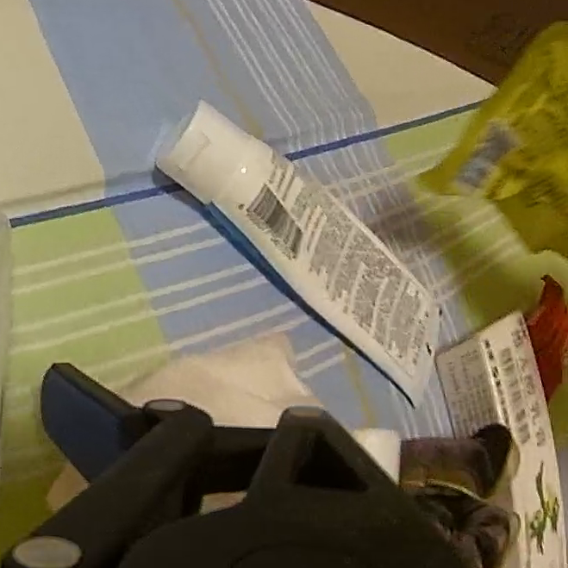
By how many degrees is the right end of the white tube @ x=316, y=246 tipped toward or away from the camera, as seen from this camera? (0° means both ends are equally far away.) 29° away from the camera
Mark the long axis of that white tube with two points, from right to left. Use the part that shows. x=438, y=378 and x=180, y=125
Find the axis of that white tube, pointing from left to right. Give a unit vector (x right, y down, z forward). [0.68, 0.58, 0.44]
